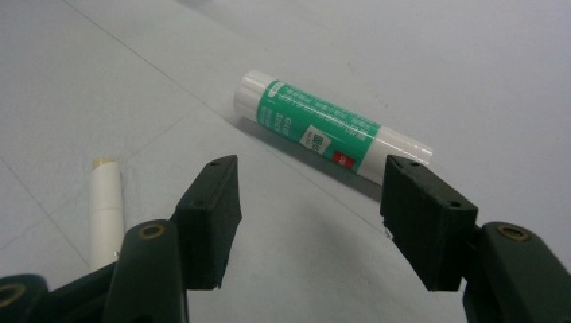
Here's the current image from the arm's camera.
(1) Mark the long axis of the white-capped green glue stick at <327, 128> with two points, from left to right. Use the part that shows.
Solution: <237, 87> and <423, 172>
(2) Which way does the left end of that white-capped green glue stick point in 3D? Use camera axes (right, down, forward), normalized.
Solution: [-0.87, -0.44, 0.22]
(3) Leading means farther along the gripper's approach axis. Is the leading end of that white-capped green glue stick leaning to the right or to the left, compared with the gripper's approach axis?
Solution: left
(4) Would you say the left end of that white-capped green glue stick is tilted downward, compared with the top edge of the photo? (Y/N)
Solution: N
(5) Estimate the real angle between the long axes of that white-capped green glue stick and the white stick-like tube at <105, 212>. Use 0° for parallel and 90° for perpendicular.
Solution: 43 degrees
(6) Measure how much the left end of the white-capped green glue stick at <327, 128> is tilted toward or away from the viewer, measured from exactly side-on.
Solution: 9 degrees away
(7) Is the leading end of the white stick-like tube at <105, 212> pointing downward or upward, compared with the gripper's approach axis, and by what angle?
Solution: 43 degrees up
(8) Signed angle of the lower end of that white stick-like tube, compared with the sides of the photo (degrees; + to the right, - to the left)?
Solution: 1
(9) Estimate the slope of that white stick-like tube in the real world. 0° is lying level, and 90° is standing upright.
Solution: 1 degree
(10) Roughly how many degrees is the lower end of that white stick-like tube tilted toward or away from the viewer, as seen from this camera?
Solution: 26 degrees toward
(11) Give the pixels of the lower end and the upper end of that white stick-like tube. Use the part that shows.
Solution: <106, 268> and <104, 158>
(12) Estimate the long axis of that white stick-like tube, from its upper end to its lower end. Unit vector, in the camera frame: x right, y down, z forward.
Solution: [0.30, 0.83, -0.47]
